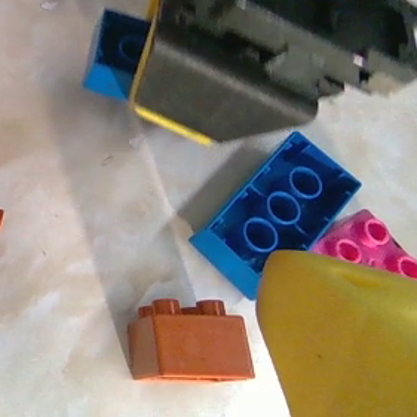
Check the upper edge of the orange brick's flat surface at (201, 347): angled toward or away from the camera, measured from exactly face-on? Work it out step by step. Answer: Normal (right, down, forward): [0.37, -0.33, -0.87]
Result: Away
